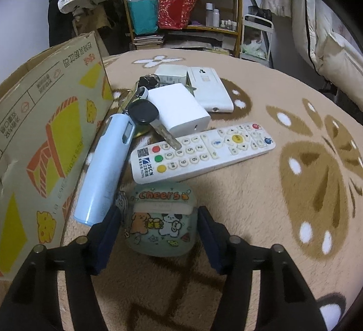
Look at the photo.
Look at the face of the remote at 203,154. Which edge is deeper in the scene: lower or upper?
The upper edge
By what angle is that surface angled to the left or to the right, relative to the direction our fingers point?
To the left by 9°
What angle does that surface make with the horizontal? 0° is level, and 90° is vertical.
1°
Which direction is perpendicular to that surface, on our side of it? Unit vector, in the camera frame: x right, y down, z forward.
[0.01, -0.52, -0.86]
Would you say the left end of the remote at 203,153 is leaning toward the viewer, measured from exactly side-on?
Yes
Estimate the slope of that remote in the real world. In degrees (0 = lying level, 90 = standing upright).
1°
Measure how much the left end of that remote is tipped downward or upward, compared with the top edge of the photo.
Downward by 16°
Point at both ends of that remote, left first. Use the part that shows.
132,174 and 272,133
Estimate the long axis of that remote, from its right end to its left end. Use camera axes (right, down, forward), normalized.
[-0.94, 0.28, -0.18]
